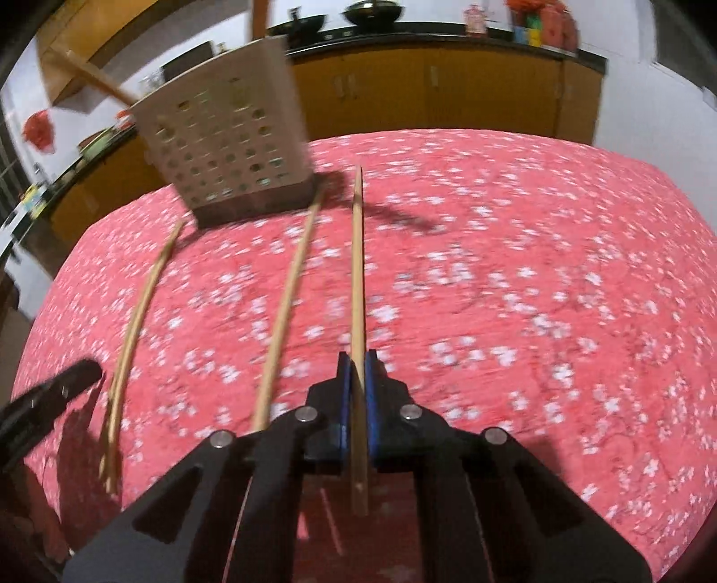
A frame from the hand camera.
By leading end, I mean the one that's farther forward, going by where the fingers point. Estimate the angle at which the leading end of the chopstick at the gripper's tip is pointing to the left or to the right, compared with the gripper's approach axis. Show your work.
Ends: upper (357,165); lower (359,516)
Axis, lower to upper (right, down, forward): (0.00, -0.77, 0.63)
Fingers: (-0.01, -0.25, 0.97)
Result: 0°.

